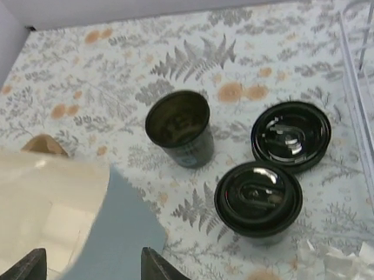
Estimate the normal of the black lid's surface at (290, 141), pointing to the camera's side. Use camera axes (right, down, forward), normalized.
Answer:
x=-0.24, y=-0.40, z=-0.88
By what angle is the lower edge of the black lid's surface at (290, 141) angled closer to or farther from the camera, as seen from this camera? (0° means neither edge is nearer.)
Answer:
closer by 23°
